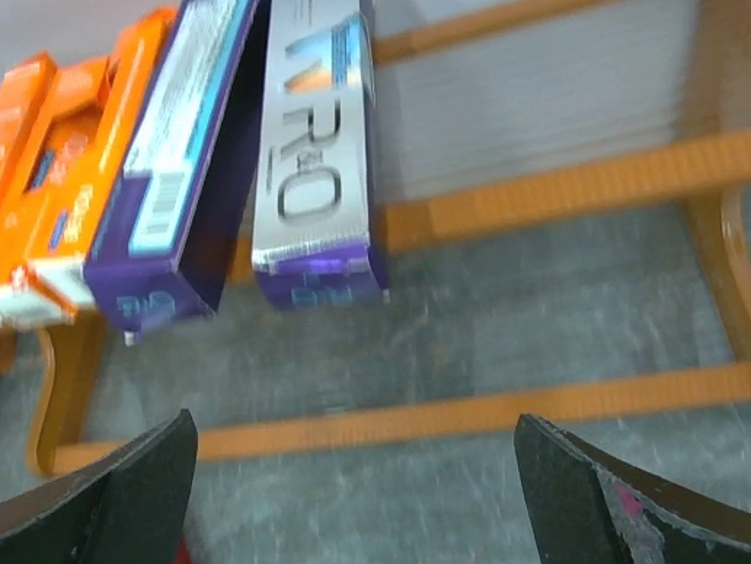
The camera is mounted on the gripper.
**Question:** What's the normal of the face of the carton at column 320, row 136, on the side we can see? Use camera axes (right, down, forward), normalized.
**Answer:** (-0.24, -0.55, -0.80)

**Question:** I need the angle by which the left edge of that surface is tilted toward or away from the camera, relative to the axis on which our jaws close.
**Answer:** 15° away.

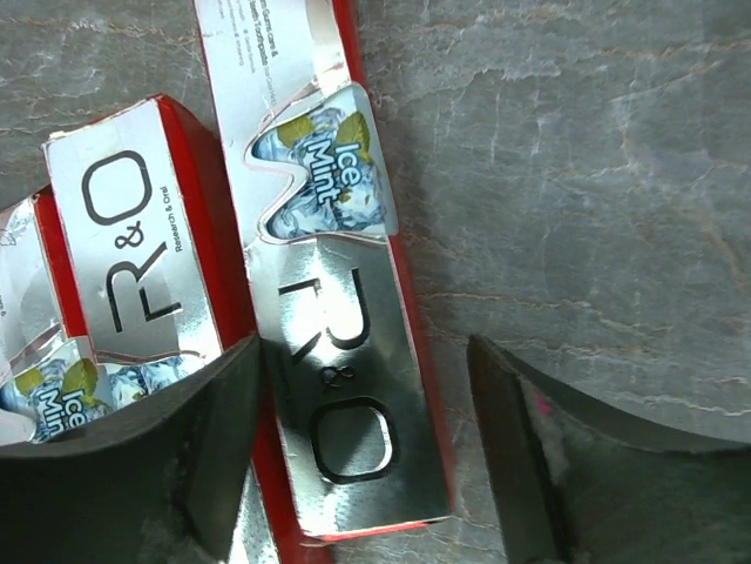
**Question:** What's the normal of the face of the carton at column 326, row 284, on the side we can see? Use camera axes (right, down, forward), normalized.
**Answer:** (-0.19, -0.07, -0.98)

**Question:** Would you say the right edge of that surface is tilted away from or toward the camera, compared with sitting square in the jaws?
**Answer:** Toward.

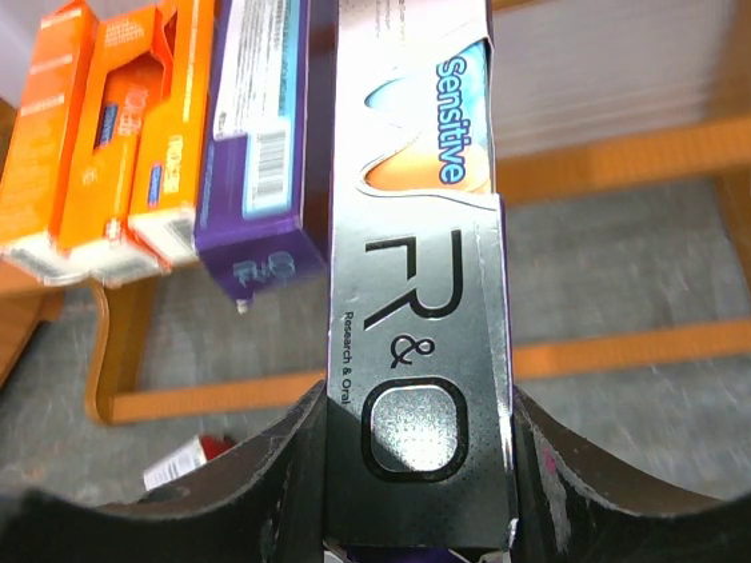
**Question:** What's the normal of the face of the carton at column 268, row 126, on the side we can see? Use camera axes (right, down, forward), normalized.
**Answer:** (-0.29, -0.43, -0.86)

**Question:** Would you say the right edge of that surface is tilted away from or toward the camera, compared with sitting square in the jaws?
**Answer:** Toward.

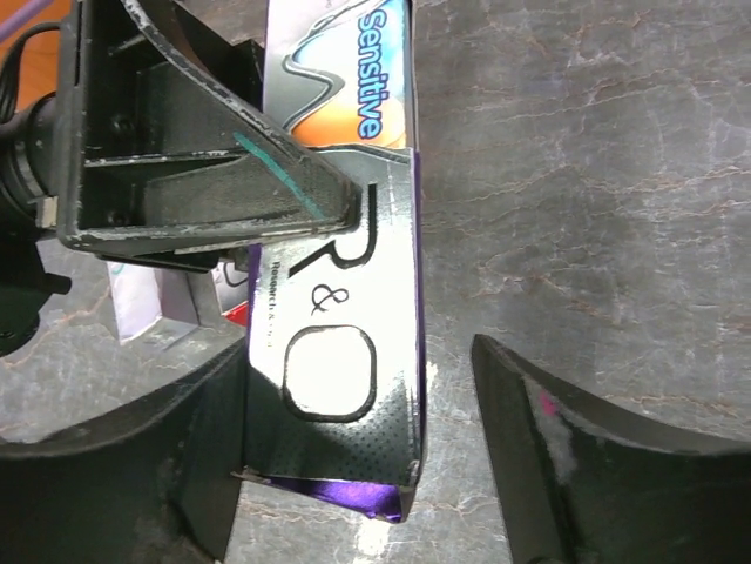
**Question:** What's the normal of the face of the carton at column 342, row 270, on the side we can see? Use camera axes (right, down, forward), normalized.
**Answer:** (-0.36, -0.18, -0.92)

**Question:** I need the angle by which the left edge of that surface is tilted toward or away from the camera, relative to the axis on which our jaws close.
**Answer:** 21° away.

